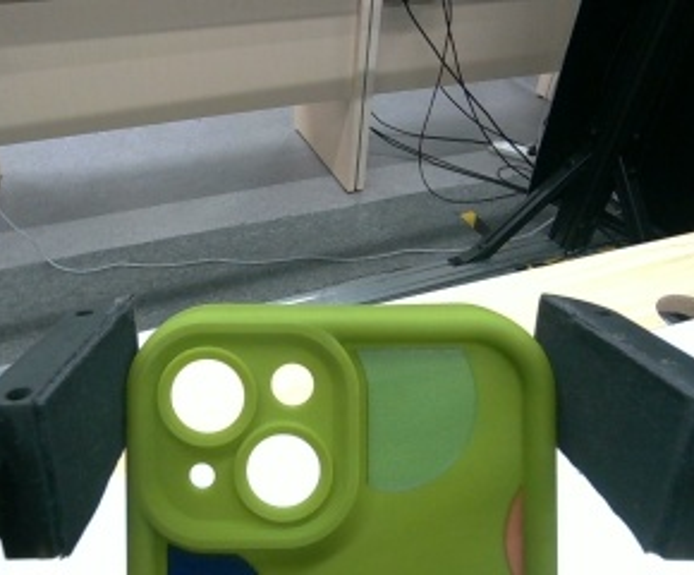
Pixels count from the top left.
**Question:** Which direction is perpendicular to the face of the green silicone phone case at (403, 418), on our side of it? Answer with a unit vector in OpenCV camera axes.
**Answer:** x=0.13, y=0.00, z=-0.99

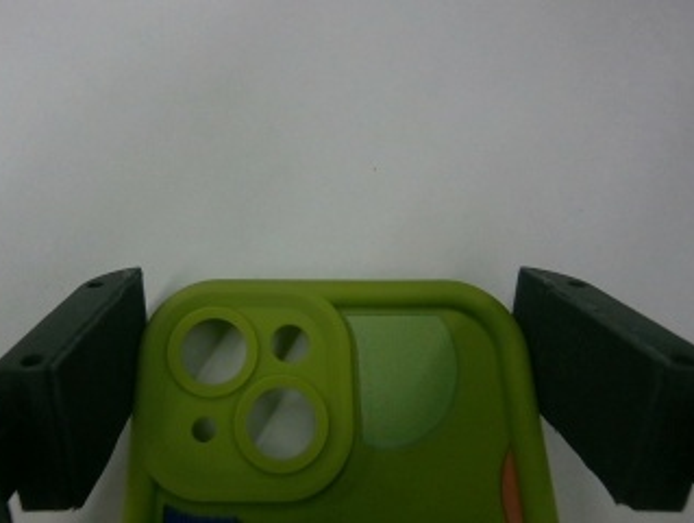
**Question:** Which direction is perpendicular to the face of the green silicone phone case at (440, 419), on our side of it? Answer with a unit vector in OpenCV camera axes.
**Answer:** x=0.13, y=-0.30, z=-0.94

